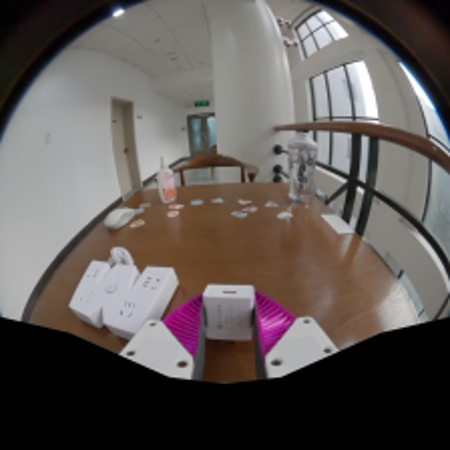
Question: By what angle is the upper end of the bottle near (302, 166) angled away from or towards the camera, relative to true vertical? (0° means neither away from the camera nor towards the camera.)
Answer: 3 degrees towards the camera.

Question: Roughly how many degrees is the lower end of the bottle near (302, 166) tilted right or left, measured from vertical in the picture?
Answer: 1 degree left.

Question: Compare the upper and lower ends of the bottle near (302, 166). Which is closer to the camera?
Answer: The upper end.

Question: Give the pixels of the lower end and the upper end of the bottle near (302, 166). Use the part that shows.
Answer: (300, 201) and (301, 131)

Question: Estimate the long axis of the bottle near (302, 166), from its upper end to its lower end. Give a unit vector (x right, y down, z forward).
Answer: (0.11, 0.85, 0.51)

